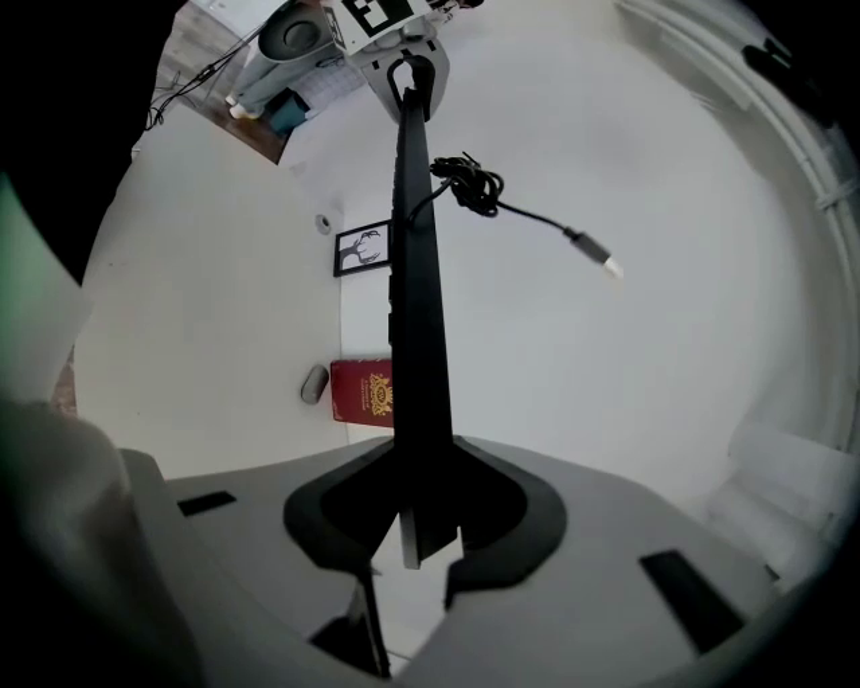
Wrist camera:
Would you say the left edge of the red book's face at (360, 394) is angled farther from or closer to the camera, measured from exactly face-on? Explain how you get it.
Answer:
Normal (right, down, forward): x=-0.30, y=-0.05, z=-0.95
Result: farther
